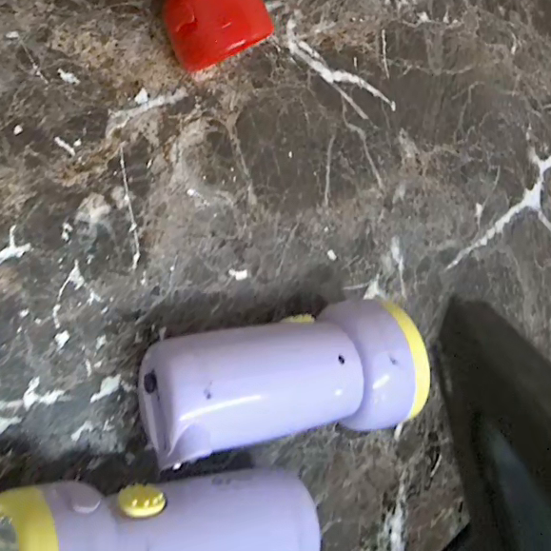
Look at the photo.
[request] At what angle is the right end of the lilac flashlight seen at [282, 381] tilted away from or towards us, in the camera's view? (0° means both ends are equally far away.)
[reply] away by 36°
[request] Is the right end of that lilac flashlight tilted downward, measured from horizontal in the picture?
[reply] no
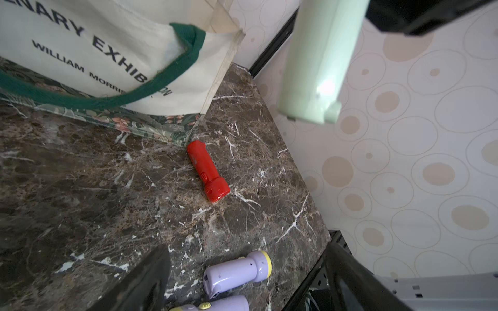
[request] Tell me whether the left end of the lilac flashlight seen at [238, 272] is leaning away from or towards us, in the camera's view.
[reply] towards
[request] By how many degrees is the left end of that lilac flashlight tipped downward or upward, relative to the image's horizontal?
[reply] down by 19°
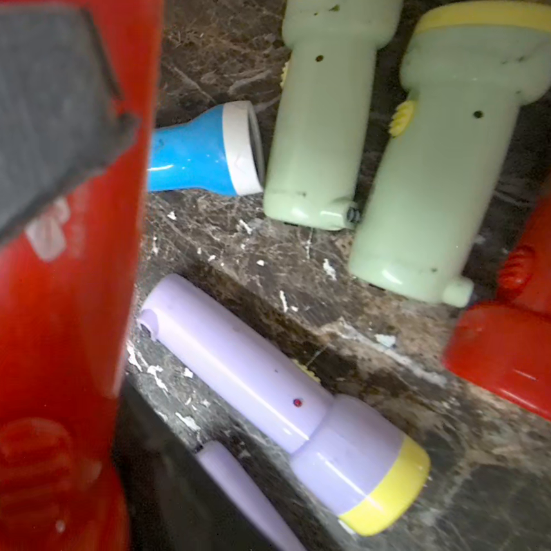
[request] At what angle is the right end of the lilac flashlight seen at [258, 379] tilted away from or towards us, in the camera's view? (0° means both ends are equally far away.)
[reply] 0°
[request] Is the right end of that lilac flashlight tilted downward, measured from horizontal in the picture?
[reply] yes
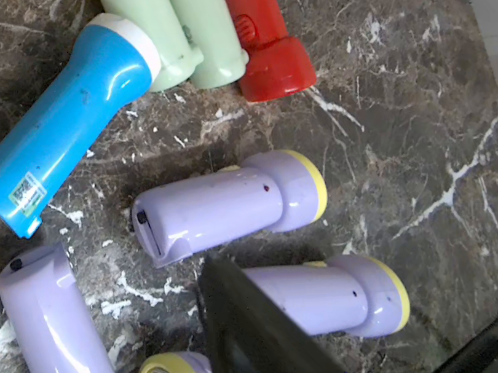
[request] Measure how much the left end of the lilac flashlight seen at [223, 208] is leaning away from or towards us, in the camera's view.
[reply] towards by 43°
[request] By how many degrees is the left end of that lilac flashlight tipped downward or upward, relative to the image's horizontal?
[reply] down by 17°
